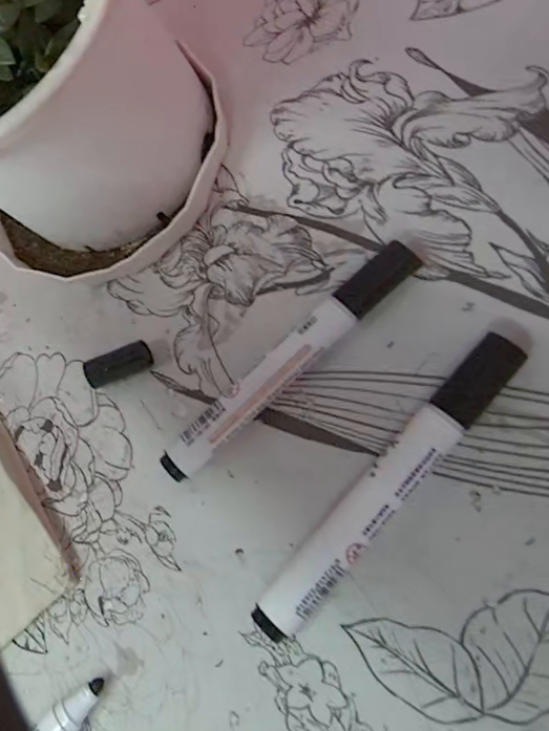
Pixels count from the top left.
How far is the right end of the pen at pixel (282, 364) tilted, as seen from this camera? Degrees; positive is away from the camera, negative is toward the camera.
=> 0
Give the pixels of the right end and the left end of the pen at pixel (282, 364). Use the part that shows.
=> (409, 249) and (165, 470)
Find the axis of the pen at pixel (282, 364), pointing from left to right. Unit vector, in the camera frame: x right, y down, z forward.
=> (0.72, -0.69, -0.01)
